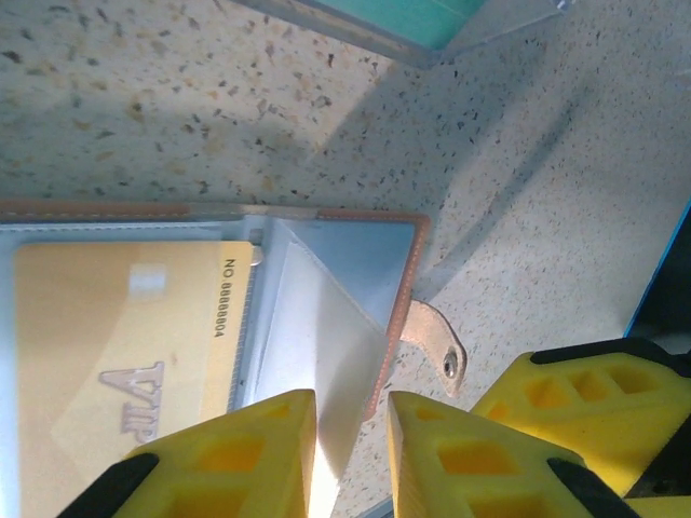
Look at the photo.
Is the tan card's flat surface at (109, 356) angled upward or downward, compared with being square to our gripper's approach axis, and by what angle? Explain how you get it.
Normal (right, down, forward): x=0.60, y=0.38, z=-0.70
Fingers: x=0.02, y=-0.46, z=0.89
Result: downward by 2°

